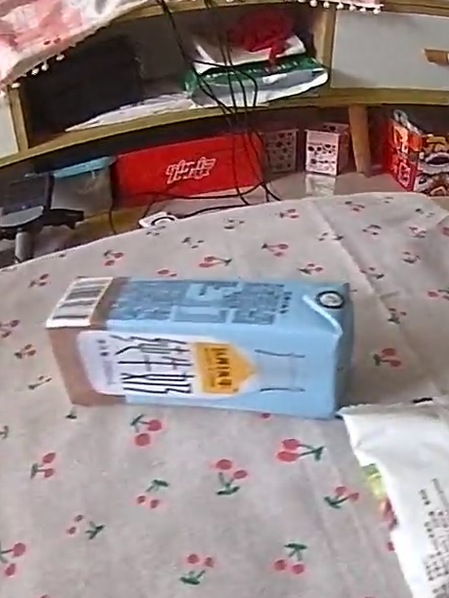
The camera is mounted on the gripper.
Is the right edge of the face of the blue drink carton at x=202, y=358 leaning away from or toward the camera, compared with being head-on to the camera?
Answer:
Toward the camera.
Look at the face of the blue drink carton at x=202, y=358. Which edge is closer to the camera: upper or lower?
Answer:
The upper edge.
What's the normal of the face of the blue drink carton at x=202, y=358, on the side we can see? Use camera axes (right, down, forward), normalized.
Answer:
[-0.23, 0.56, -0.79]
